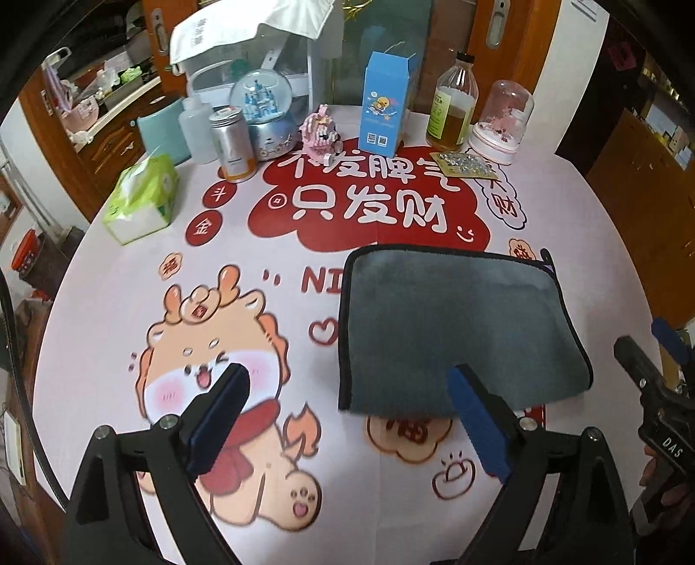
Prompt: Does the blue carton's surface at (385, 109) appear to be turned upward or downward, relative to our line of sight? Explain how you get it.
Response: Normal (right, down, forward): (-0.36, 0.80, -0.48)
Result: down

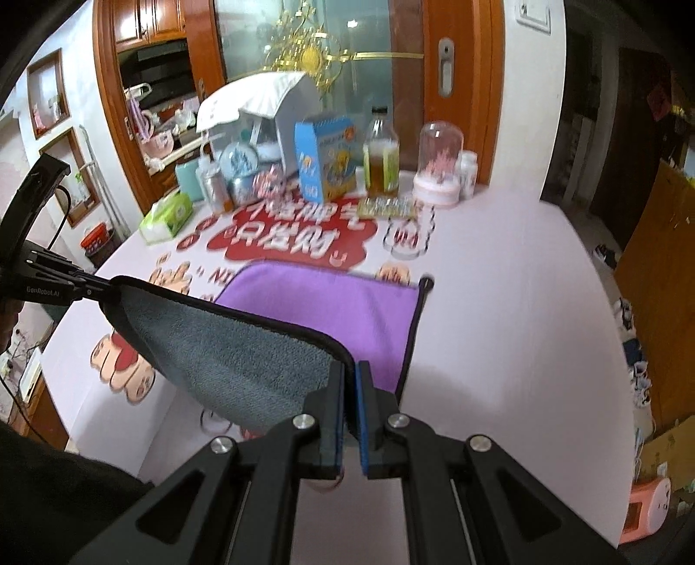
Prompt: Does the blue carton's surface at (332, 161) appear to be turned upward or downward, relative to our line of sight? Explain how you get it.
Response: Normal (right, down, forward): (0.80, 0.39, -0.46)
Result: down

